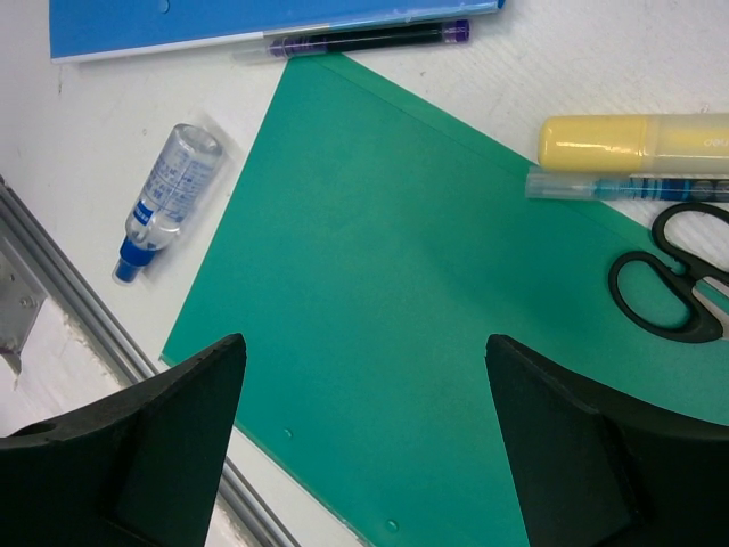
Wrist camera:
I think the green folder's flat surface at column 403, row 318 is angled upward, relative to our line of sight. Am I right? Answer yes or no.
No.
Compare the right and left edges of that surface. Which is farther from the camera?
Left.
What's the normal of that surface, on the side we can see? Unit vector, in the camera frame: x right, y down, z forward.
[-0.42, 0.14, -0.90]
